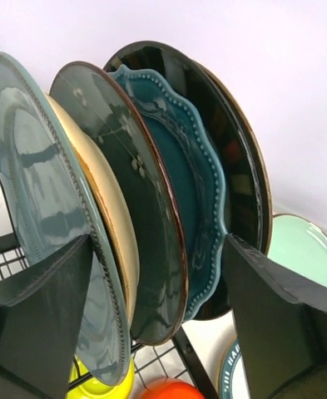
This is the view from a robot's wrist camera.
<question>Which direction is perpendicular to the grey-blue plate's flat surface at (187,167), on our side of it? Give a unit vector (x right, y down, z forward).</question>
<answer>x=-0.69, y=0.16, z=-0.71</answer>
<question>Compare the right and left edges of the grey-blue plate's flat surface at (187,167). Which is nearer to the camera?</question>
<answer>right</answer>
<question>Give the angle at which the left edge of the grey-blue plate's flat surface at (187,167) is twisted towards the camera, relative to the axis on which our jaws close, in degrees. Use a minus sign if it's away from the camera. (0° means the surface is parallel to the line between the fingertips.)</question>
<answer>-43</answer>
